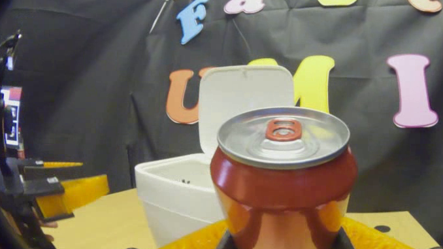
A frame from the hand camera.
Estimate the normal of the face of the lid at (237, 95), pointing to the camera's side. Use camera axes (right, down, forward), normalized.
[-0.45, 0.09, -0.89]
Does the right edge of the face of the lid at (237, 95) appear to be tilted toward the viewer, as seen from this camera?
yes
